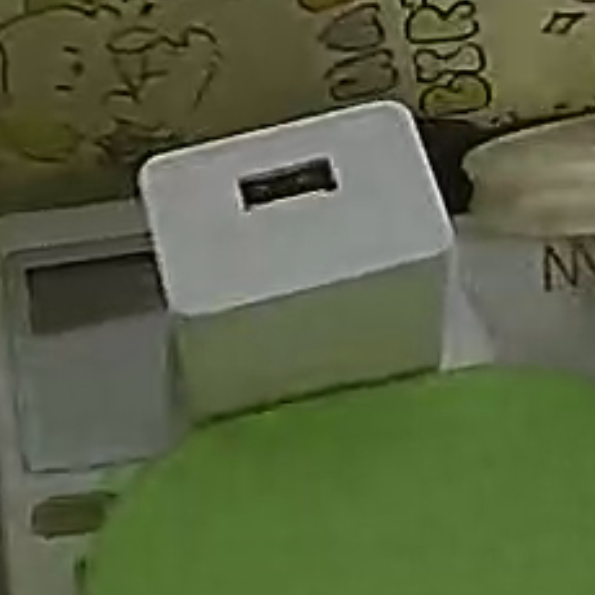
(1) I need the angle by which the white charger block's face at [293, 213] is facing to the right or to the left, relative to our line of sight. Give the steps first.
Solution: Normal (right, down, forward): (0.00, -0.42, -0.91)
Result: 0°
